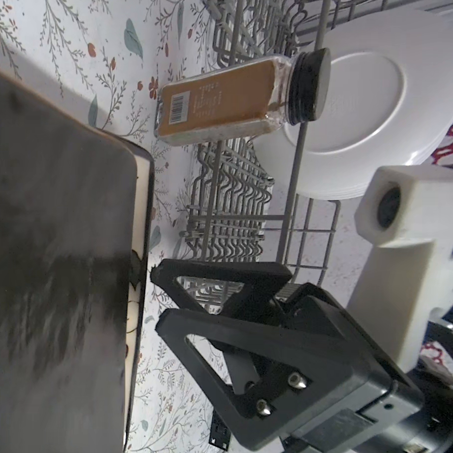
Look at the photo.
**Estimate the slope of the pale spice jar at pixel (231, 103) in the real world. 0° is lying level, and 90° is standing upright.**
87°

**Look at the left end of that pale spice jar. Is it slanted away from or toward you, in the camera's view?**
away

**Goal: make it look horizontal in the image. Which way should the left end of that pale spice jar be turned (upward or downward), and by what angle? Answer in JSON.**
{"turn": "up", "degrees": 11}

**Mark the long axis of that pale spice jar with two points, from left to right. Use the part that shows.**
(156, 117) and (327, 84)

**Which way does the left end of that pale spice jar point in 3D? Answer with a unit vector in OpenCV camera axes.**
(-0.97, -0.09, 0.21)

